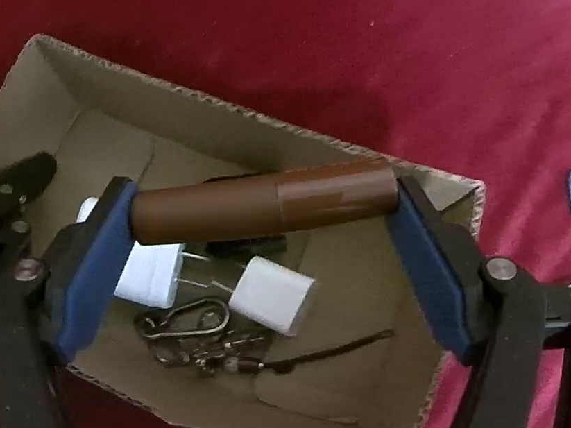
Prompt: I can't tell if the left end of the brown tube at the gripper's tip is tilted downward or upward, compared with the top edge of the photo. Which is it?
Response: Down.

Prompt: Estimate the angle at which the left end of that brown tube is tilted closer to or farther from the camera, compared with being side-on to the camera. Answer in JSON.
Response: {"direction": "farther", "degrees": 4}

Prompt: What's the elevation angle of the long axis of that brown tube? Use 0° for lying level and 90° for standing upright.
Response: 4 degrees.

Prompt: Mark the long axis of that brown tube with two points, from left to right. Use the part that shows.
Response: [131, 223] and [396, 178]

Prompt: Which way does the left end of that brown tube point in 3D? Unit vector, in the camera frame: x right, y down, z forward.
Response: (-0.98, 0.18, 0.02)

